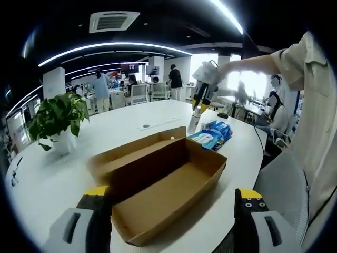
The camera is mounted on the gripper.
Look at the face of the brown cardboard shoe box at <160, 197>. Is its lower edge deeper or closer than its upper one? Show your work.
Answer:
Normal (right, down, forward): [0.02, -0.91, -0.41]
Result: Closer.
